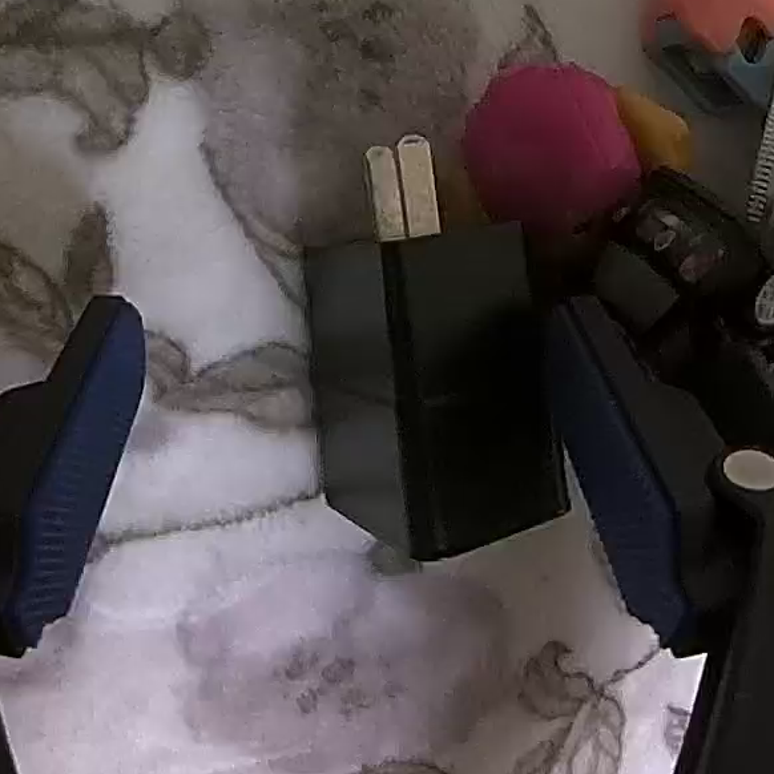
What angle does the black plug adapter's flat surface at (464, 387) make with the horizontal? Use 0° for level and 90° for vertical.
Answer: 9°.
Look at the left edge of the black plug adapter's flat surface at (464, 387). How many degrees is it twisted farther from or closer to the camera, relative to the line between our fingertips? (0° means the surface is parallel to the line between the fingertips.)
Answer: 15° closer.
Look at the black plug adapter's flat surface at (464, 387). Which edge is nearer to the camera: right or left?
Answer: Left.
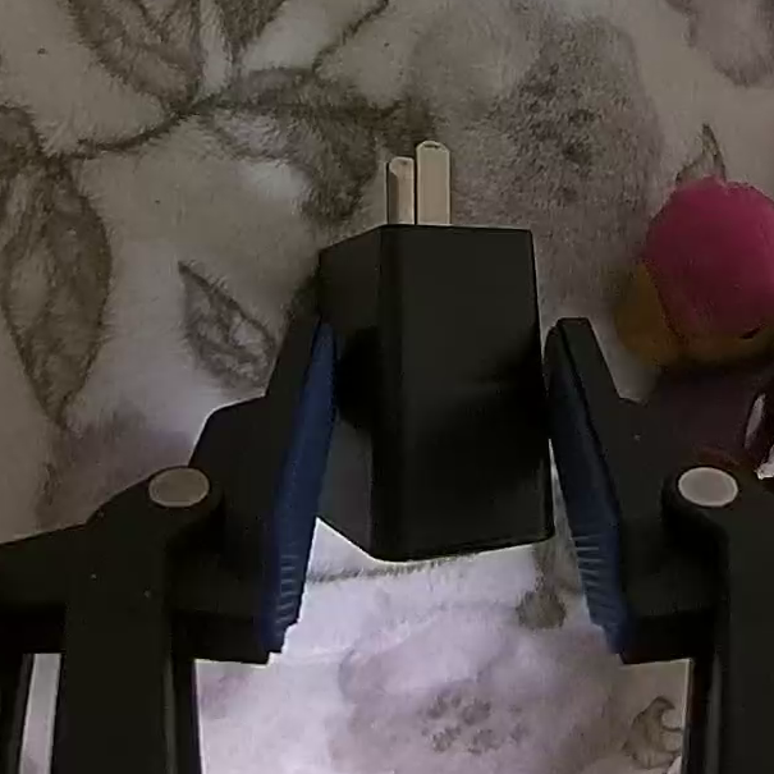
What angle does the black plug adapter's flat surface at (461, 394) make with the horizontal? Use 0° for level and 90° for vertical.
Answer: 10°.
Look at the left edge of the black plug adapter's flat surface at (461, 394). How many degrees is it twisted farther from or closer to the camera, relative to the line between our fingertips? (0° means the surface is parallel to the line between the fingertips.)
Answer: 20° closer.
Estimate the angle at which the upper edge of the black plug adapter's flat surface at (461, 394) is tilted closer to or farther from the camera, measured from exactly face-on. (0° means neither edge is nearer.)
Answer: 2° farther.
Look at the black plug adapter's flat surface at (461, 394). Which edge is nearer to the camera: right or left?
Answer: Left.
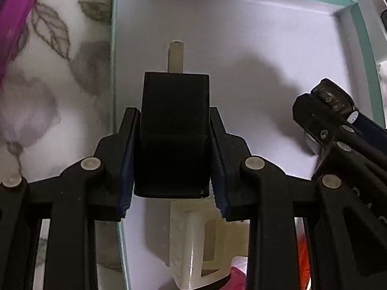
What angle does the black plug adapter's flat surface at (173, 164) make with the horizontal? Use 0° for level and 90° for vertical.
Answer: 22°.
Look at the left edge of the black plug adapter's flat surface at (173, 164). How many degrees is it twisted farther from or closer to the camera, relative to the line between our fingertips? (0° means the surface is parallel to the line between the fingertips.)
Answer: 0°.
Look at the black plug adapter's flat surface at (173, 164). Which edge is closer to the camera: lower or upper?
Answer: Upper.
